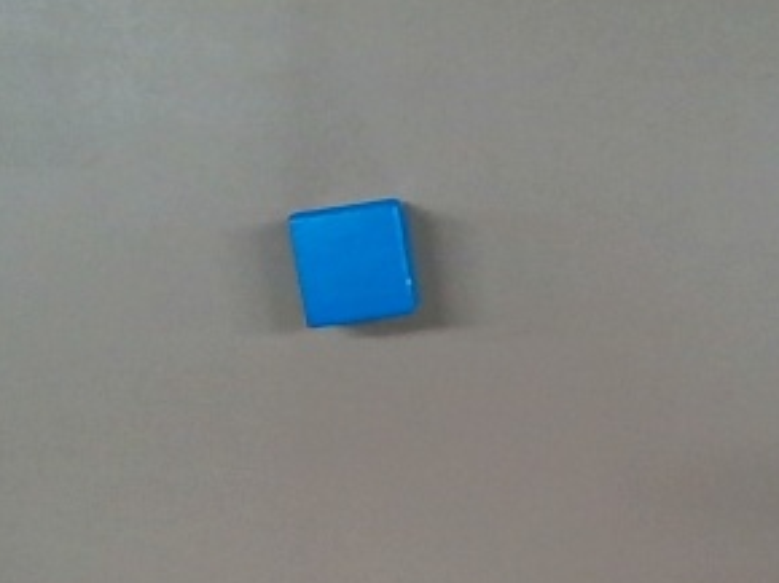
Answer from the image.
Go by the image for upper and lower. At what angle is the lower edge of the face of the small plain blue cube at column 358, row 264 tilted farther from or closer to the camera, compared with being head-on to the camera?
Farther by 4 degrees
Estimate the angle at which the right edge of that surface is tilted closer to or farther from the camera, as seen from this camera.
Closer by 7 degrees
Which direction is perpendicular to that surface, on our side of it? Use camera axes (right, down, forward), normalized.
(-0.10, 0.09, -0.99)
